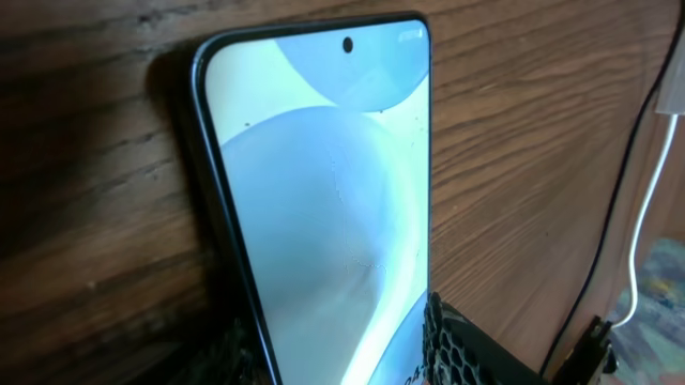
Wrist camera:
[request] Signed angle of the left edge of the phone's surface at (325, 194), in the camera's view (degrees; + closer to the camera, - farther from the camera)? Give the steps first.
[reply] Normal (right, down, forward): (0.64, 0.21, -0.74)
Result: 38
